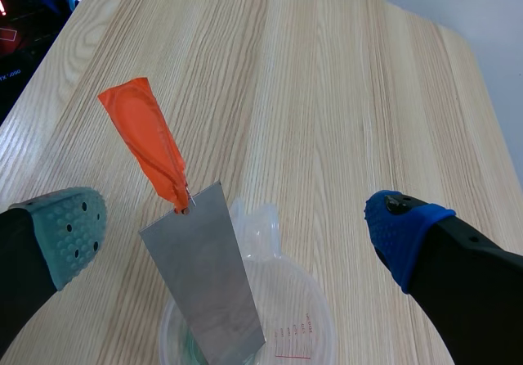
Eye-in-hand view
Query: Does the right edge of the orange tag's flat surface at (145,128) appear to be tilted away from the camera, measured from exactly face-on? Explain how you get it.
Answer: Normal (right, down, forward): [0.66, 0.13, -0.74]
Result: yes
